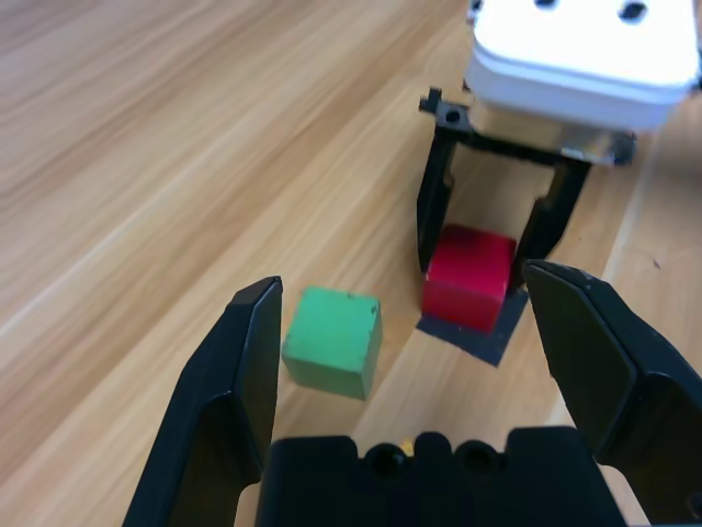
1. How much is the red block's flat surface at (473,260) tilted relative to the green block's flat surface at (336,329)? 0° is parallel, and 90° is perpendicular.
2°
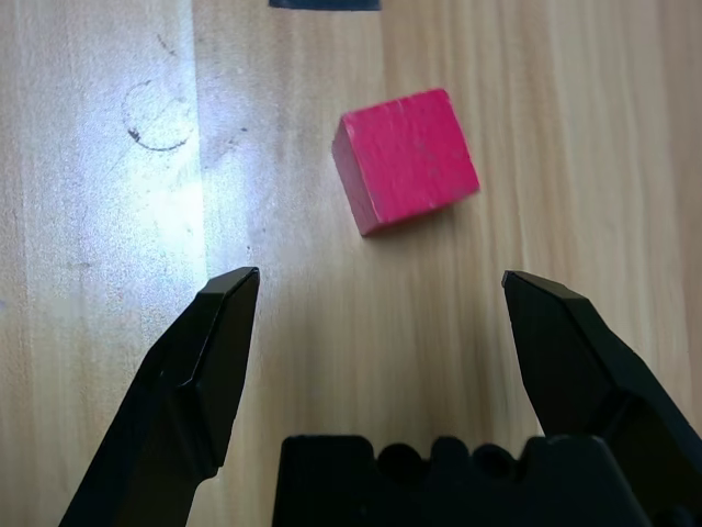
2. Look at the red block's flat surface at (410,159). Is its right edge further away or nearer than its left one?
further away
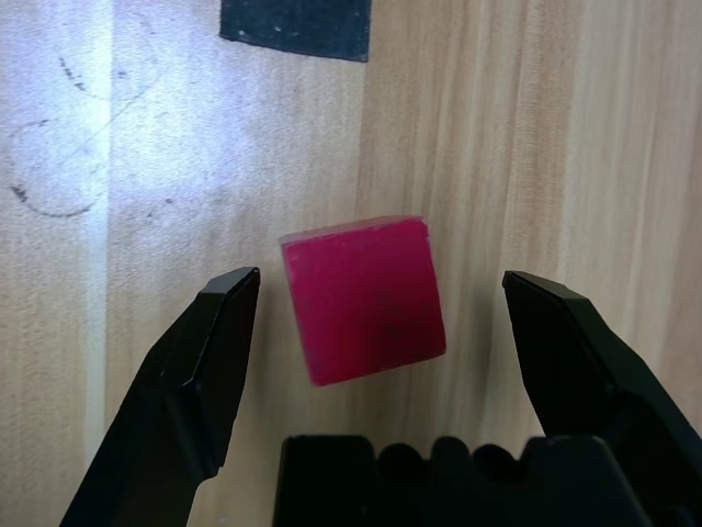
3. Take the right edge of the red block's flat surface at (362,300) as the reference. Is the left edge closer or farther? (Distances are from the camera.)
closer
